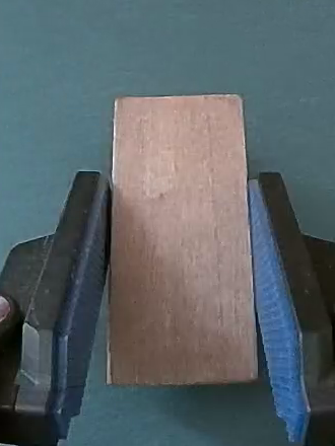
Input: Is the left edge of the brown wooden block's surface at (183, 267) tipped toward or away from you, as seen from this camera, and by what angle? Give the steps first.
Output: Normal (right, down, forward): [0.00, -0.19, -0.98]
Result: 2° toward me.
